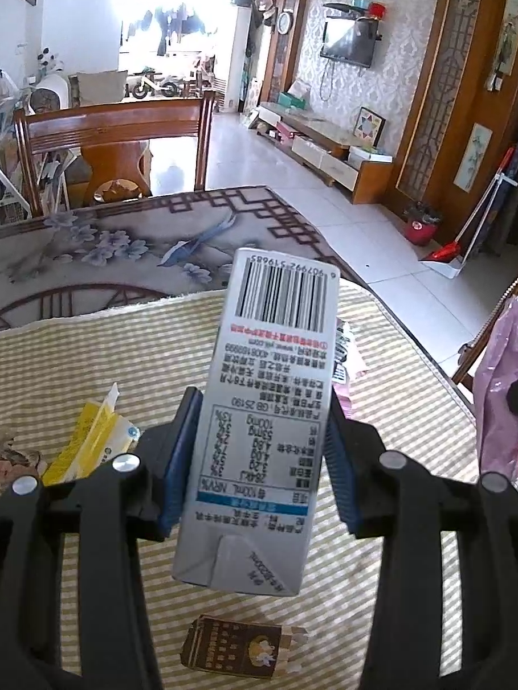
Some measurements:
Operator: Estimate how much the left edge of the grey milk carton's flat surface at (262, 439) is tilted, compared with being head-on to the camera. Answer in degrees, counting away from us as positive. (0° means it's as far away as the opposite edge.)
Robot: -8
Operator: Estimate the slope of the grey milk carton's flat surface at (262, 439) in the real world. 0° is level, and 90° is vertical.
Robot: 23°.
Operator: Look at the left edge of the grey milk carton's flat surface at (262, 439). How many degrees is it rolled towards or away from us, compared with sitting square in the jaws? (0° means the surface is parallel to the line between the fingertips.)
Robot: 6° towards us.
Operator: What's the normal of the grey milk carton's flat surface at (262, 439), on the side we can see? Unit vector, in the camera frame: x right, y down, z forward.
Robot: x=0.12, y=-0.30, z=-0.95
